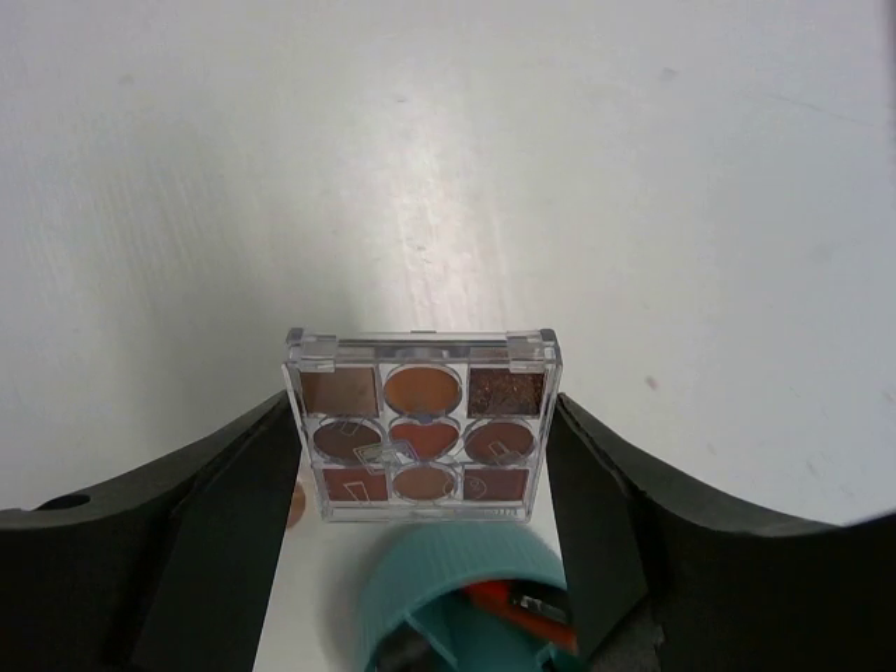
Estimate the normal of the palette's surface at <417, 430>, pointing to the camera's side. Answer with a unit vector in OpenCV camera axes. (0.01, 0.61, -0.80)
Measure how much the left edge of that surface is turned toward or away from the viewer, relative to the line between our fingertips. 1° toward
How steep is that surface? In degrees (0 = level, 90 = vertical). 31°
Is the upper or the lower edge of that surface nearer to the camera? upper
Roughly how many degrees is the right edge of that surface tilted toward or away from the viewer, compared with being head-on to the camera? 3° toward
